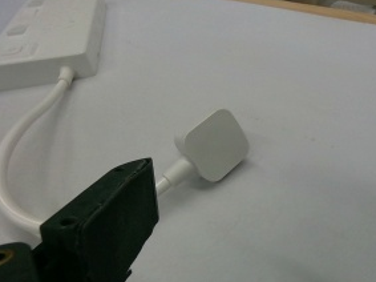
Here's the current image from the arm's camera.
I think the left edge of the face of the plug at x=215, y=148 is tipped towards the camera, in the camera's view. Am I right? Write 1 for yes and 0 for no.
1

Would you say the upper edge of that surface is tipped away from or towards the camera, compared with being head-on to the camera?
towards the camera

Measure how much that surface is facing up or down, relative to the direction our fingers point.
8 degrees up

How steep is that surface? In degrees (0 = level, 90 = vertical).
64 degrees

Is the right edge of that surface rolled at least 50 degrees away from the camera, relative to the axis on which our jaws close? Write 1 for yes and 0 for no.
0

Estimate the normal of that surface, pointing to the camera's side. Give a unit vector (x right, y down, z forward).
[0.37, 0.12, -0.92]

